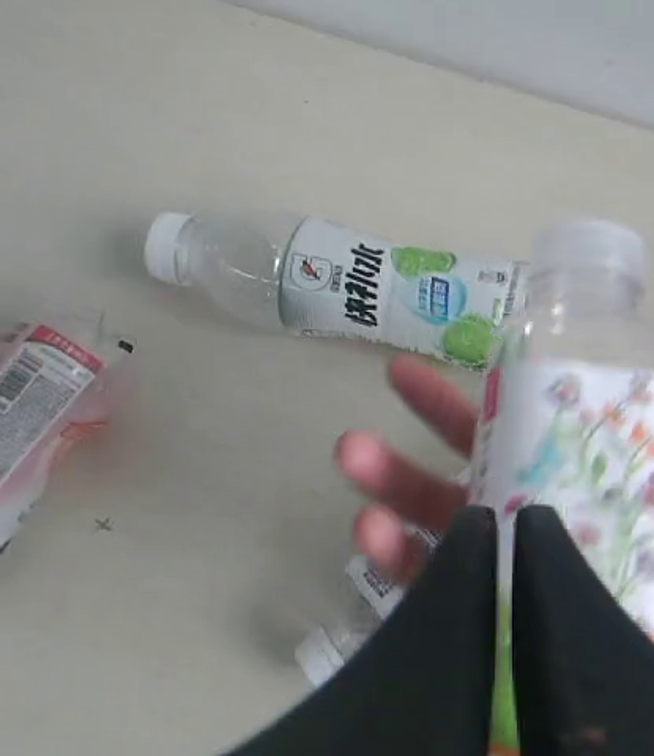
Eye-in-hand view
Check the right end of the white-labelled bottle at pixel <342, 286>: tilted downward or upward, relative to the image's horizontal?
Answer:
down
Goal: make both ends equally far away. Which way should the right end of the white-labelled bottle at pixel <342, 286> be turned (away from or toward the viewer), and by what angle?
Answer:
turn it 20° away from the viewer
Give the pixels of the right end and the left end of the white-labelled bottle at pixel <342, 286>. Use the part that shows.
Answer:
<517, 321> and <145, 246>
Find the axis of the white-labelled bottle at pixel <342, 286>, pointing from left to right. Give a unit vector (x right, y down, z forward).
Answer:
(0.92, 0.21, -0.32)
